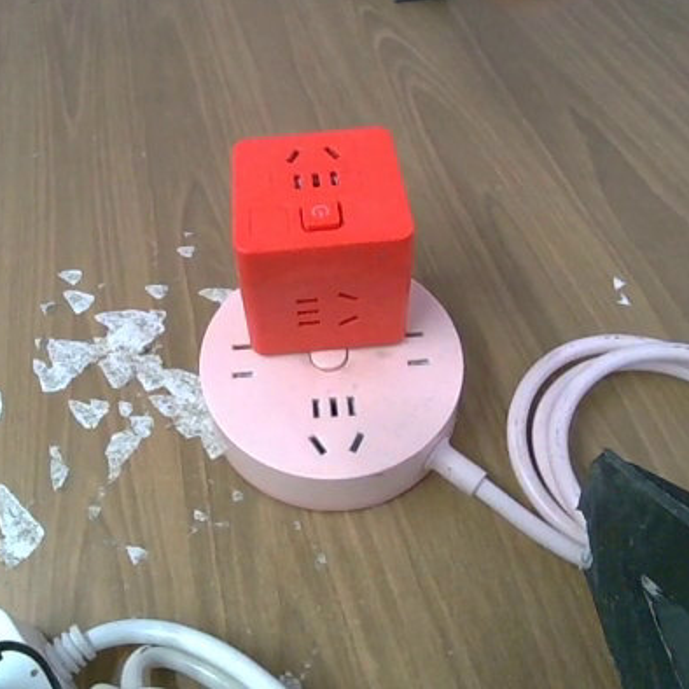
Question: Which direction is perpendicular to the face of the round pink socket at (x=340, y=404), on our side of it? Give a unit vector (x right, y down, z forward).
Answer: x=0.00, y=-0.55, z=-0.84

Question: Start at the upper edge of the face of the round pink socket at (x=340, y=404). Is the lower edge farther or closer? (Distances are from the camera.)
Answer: closer

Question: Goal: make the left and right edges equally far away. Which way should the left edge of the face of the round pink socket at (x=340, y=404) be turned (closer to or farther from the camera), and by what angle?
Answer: 0 deg

